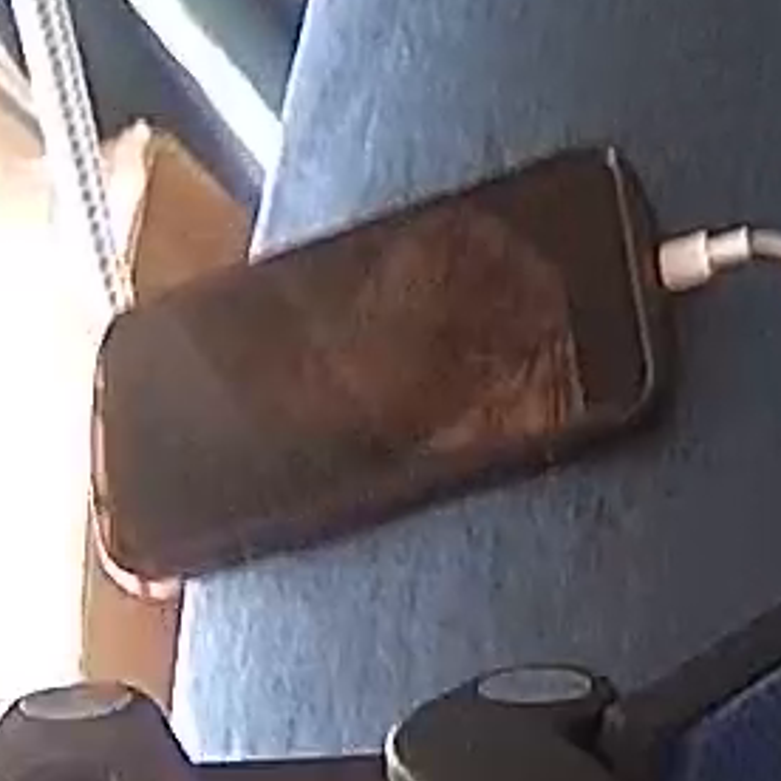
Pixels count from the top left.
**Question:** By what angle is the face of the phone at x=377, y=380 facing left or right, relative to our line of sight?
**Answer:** left by 29 deg

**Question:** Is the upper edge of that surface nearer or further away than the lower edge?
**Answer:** further away

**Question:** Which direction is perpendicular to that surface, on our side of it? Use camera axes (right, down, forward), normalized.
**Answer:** x=-0.44, y=-0.42, z=-0.79

